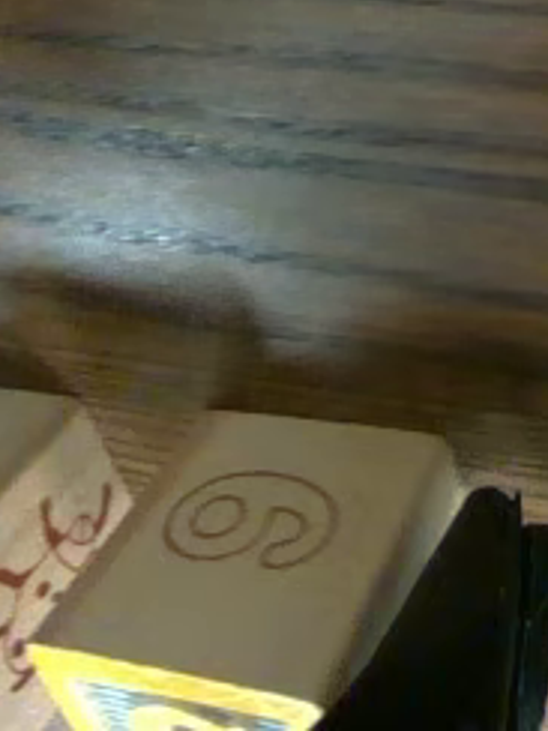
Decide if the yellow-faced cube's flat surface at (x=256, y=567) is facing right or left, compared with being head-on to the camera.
left
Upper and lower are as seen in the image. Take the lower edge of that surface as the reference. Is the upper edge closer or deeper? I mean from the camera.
deeper
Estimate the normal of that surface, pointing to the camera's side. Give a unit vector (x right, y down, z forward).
[-0.22, -0.76, -0.61]
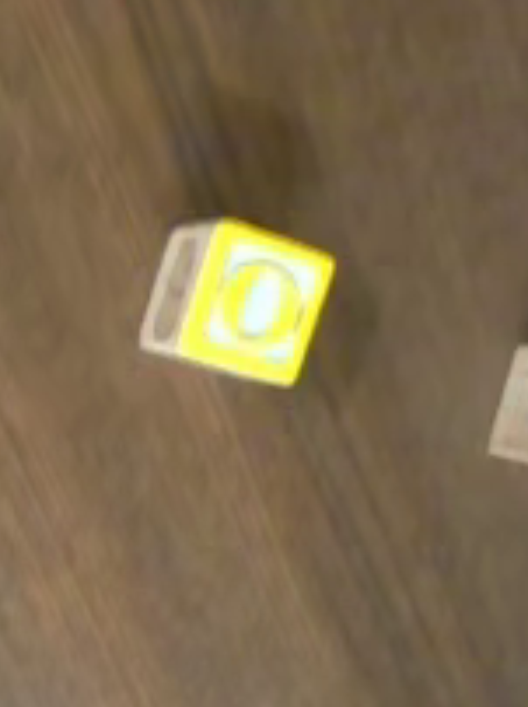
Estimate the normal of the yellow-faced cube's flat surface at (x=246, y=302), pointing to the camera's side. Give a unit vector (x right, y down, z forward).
[0.39, 0.07, -0.92]
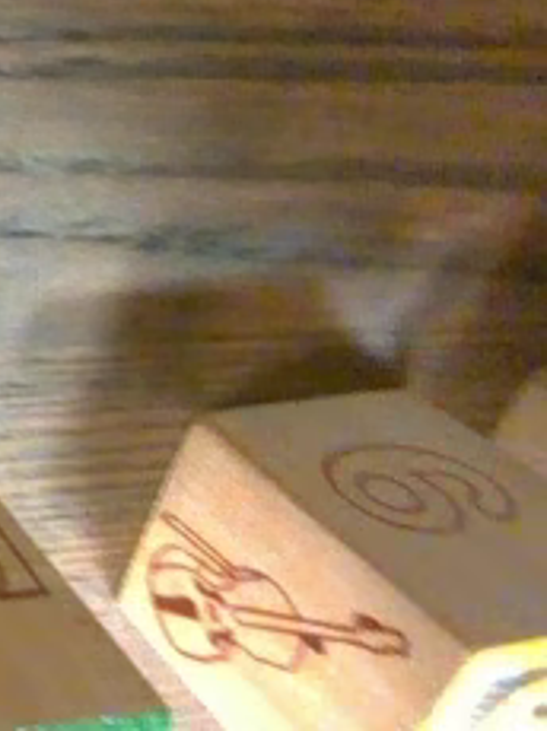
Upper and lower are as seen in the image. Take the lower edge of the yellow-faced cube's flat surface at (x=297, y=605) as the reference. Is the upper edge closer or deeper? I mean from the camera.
closer
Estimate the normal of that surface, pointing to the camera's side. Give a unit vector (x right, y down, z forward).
[-0.69, 0.10, -0.72]
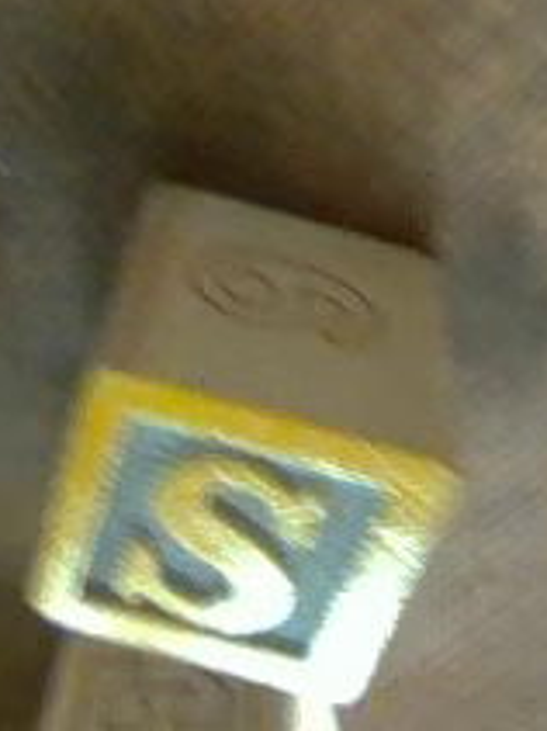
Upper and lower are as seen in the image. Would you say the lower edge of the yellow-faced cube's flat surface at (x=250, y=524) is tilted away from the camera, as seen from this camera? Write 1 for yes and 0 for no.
1
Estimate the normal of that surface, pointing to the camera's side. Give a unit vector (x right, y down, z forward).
[-0.10, 0.58, -0.81]
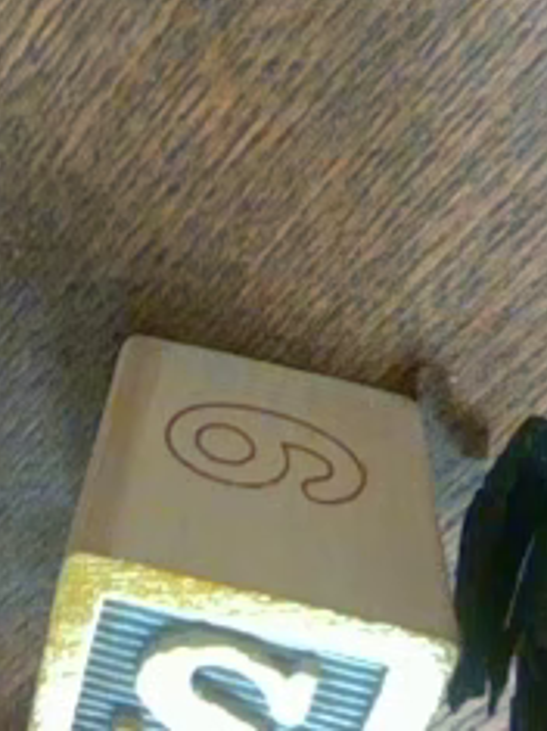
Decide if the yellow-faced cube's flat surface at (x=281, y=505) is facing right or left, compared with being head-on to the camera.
right
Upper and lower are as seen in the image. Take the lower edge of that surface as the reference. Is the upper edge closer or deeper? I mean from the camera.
deeper
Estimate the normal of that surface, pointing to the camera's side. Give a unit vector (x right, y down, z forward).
[0.25, -0.78, -0.57]
